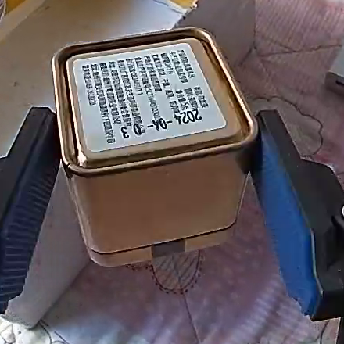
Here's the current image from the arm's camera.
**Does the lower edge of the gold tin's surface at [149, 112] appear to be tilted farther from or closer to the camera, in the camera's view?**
closer to the camera

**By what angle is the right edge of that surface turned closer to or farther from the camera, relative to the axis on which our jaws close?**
1° closer to the camera

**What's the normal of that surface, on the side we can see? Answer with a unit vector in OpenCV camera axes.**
[0.01, -0.57, -0.82]

